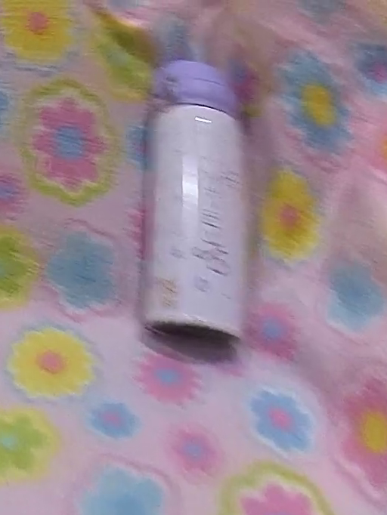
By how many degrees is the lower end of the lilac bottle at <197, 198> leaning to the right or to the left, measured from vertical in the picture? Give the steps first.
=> Ends: lower <193, 337>; upper <189, 61>
Result: 1° to the right
